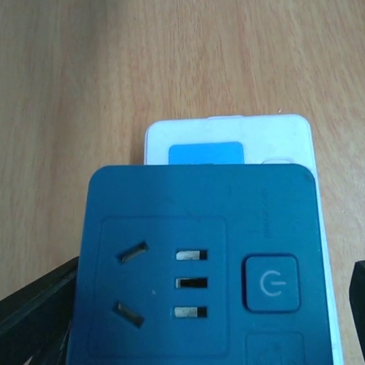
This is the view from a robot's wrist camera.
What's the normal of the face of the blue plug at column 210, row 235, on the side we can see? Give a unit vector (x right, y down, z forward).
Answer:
x=-0.13, y=-0.26, z=-0.96
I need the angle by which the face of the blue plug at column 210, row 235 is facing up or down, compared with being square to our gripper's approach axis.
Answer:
45 deg up
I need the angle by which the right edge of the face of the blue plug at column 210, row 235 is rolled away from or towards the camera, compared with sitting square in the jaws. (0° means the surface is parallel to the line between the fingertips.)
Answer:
0 deg
